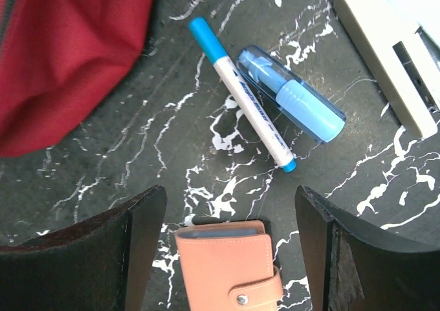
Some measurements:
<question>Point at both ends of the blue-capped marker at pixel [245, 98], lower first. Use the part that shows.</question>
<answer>[291, 170] and [194, 19]</answer>
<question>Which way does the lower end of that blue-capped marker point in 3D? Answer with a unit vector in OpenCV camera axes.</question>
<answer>x=0.56, y=0.82, z=0.09</answer>
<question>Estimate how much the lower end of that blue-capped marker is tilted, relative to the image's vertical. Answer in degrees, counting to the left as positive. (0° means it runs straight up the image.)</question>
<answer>-33</answer>
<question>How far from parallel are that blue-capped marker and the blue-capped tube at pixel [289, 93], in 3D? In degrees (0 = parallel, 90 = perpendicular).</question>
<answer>18°</answer>
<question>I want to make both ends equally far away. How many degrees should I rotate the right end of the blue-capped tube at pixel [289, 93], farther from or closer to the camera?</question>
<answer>Turn it farther from the camera by 4°</answer>
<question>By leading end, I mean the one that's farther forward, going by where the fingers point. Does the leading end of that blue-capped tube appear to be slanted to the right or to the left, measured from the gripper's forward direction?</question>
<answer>To the left</answer>
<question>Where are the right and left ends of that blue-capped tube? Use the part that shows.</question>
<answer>[337, 135] and [241, 51]</answer>
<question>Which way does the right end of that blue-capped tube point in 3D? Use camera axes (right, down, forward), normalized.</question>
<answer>x=0.74, y=0.67, z=-0.10</answer>
